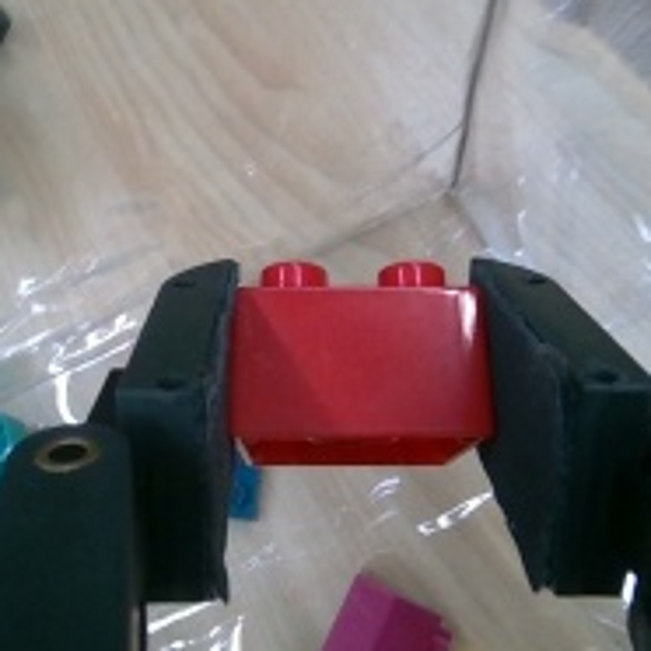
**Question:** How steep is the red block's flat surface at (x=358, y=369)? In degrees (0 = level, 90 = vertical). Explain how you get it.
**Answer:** Normal (right, down, forward): [0.05, -0.21, -0.98]
Up: [-0.08, -0.26, -0.96]
Result: 8 deg

